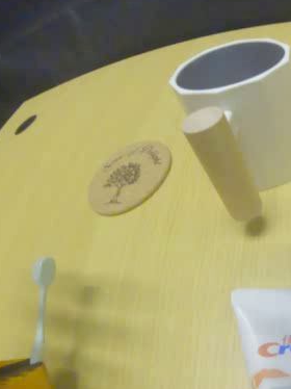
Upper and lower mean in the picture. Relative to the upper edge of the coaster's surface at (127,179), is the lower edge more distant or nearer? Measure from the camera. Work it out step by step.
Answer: Normal (right, down, forward): x=-0.50, y=-0.58, z=-0.64
Result: nearer
